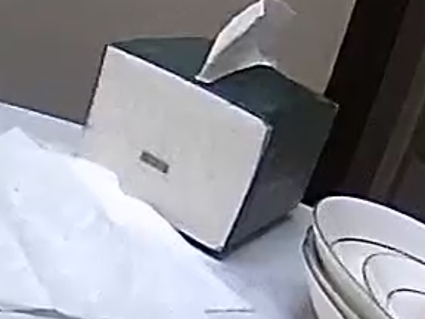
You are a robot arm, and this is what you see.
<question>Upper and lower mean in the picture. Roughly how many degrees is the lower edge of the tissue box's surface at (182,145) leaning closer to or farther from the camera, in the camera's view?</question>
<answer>farther from the camera by 7°</answer>
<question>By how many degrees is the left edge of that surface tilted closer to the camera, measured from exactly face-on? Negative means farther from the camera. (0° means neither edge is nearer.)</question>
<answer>-21</answer>
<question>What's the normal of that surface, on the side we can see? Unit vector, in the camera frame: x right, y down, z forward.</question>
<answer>[-0.32, 0.12, -0.94]</answer>
